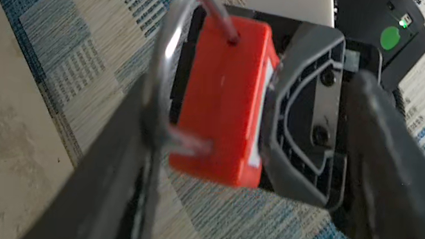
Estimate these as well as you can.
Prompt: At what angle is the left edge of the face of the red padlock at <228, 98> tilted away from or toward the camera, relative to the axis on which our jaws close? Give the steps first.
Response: Normal (right, down, forward): (-0.14, -0.09, -0.99)
Line between the fingertips: (1.00, 0.02, -0.08)
Result: away from the camera by 3°

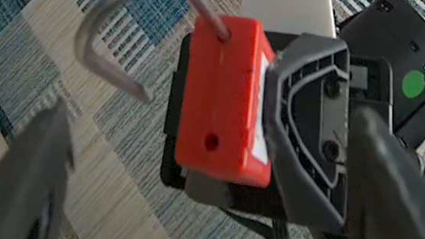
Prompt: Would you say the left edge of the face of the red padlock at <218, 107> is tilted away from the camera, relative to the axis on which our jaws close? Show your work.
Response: Normal (right, down, forward): (-0.17, -0.05, -0.98)
Line between the fingertips: (1.00, -0.01, 0.02)
Result: yes

